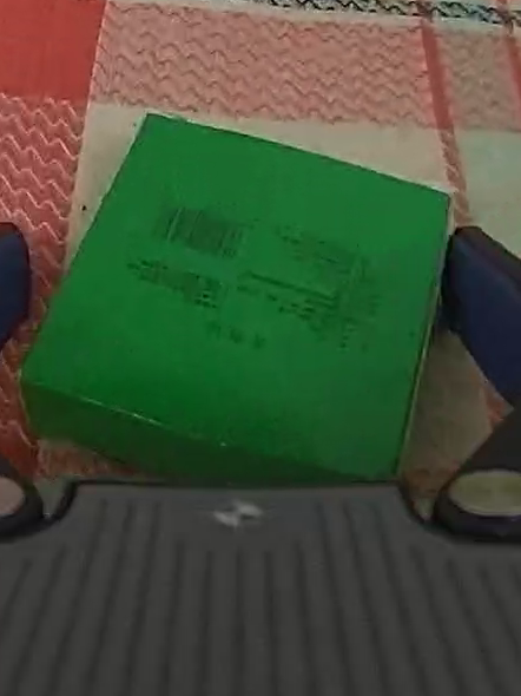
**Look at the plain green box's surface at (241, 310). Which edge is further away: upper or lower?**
Upper

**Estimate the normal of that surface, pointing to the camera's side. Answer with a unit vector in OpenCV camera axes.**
x=0.07, y=-0.43, z=-0.90

